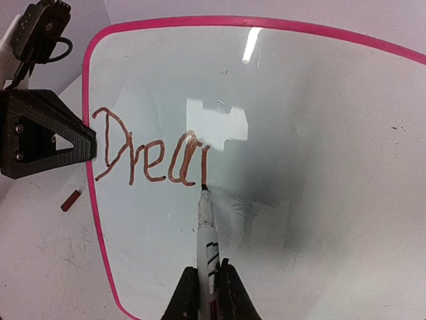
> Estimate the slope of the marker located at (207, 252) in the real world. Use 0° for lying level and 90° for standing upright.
27°
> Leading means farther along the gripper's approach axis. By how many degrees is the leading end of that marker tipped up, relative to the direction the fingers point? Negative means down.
0
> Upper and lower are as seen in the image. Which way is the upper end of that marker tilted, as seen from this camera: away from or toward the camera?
away
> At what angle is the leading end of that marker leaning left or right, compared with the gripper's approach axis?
left by 1°
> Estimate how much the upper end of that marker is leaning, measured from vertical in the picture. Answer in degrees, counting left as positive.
2
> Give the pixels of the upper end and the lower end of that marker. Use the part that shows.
(206, 184) and (209, 319)
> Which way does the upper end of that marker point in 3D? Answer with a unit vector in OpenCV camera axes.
x=-0.04, y=-0.44, z=0.90
